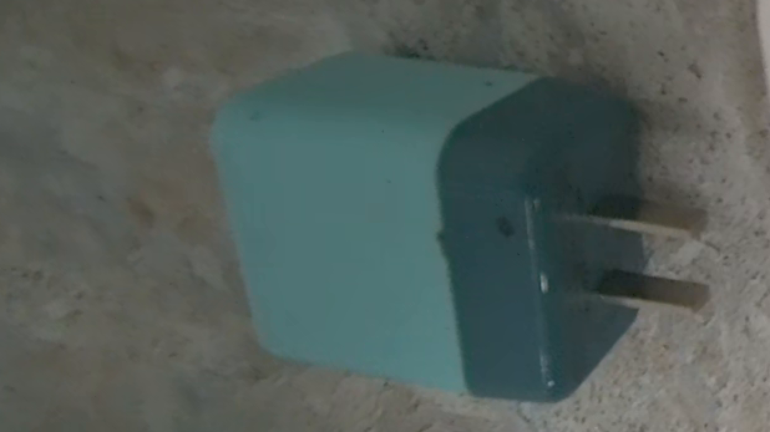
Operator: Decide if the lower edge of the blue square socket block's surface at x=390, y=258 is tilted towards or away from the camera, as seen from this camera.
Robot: Away.
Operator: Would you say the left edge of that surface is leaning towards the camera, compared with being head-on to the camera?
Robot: No.
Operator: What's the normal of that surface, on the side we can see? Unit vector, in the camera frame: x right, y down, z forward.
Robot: (-0.63, 0.45, -0.64)
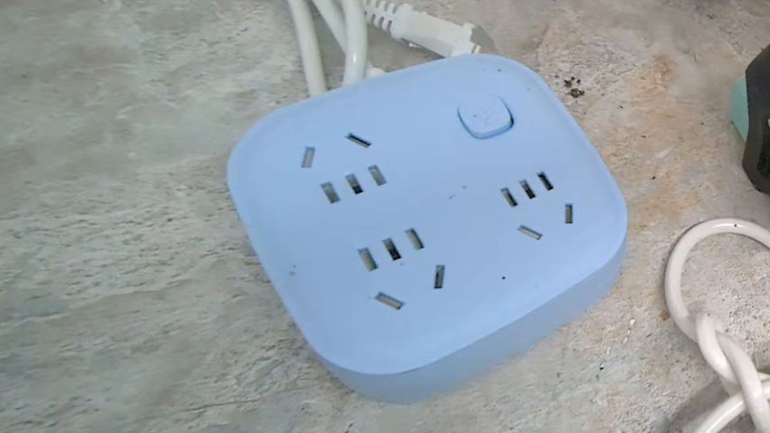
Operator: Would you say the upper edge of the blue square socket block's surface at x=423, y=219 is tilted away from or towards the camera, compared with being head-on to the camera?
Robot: Away.
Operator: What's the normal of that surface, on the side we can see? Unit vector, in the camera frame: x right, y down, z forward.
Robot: (-0.18, -0.50, -0.84)
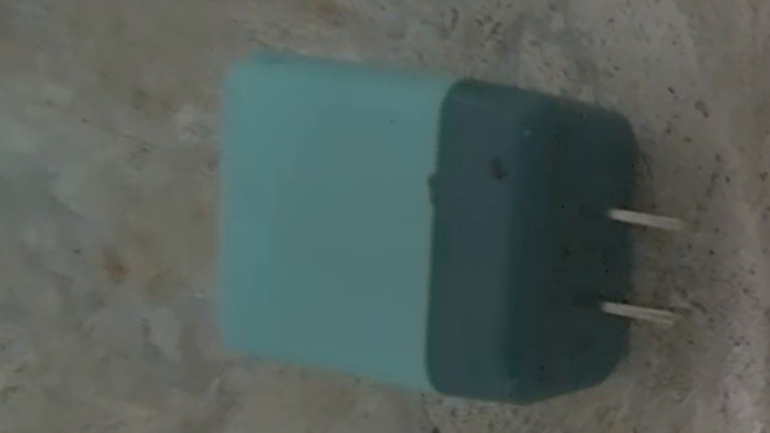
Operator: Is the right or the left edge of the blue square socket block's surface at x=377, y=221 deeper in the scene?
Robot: Left.
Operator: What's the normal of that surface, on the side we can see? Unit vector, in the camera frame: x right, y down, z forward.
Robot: (-0.67, 0.01, -0.74)
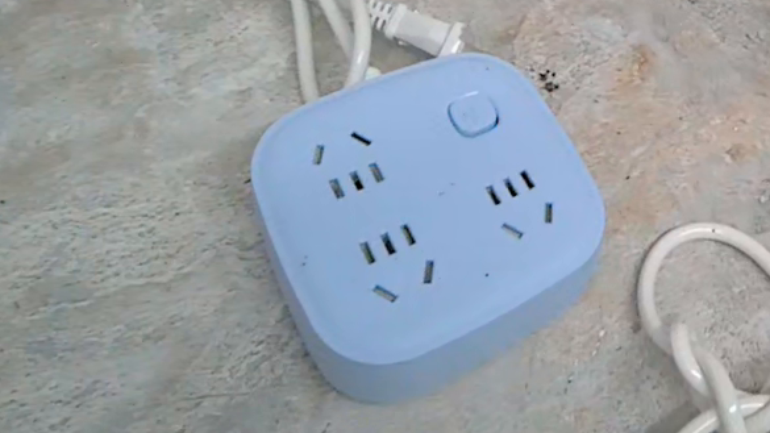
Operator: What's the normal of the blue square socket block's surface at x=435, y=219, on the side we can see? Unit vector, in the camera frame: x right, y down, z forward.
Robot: (-0.02, -0.52, -0.85)
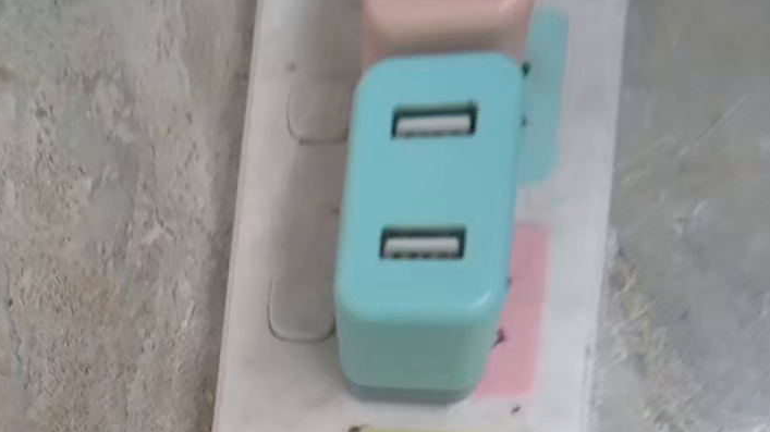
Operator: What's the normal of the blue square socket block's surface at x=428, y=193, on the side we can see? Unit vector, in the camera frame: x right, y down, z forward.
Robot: (-0.03, -0.44, -0.90)
